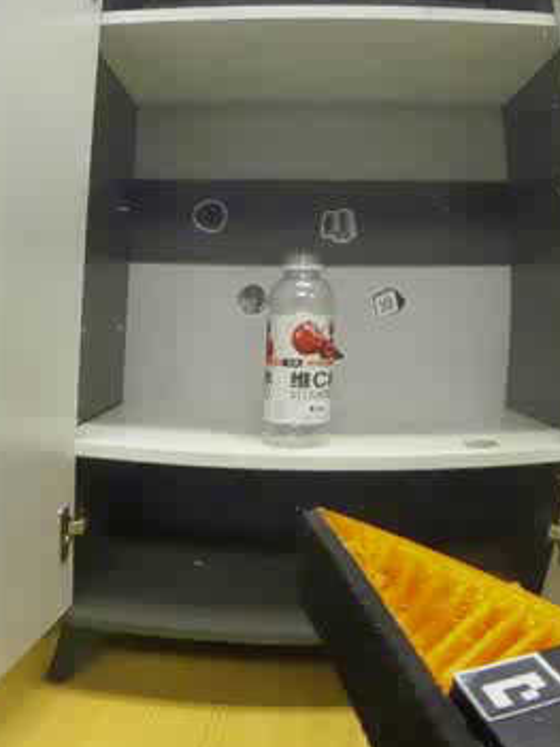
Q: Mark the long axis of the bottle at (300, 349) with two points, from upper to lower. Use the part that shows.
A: (303, 252) and (294, 446)
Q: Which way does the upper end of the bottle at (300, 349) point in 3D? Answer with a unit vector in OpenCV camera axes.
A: [0.03, -0.99, -0.09]
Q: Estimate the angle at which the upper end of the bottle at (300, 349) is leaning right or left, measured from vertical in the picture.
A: Right by 2°.
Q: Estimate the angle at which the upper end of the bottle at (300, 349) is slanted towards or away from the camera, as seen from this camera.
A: Towards the camera by 3°.
